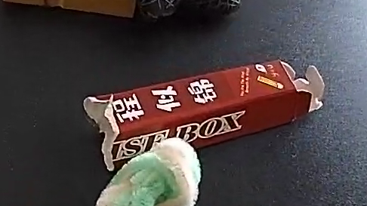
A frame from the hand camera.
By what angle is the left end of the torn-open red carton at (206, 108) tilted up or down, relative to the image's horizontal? 12 deg down.
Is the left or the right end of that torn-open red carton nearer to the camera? The left end.
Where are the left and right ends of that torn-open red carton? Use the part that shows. (89, 132) and (323, 84)
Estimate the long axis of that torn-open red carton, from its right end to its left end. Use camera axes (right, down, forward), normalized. [-0.91, 0.18, -0.36]
